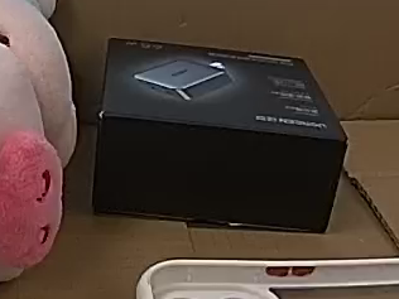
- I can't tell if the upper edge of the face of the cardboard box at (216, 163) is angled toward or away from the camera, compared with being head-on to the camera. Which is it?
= toward the camera
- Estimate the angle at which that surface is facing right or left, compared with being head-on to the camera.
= right by 6°
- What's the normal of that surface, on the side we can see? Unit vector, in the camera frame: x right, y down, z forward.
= x=0.07, y=0.39, z=-0.92
